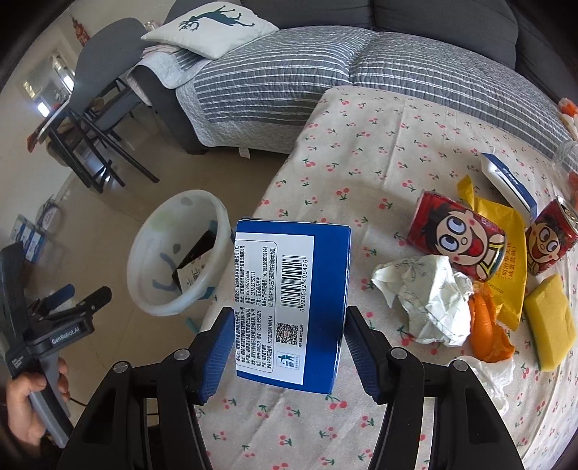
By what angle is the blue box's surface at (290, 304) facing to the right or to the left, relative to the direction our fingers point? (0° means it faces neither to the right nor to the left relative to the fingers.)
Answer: 15° to the left
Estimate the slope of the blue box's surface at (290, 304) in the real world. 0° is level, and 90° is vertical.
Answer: 28°
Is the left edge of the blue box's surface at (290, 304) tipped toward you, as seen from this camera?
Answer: No
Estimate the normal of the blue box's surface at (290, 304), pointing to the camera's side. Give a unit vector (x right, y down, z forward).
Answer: [-0.25, -0.02, -0.97]
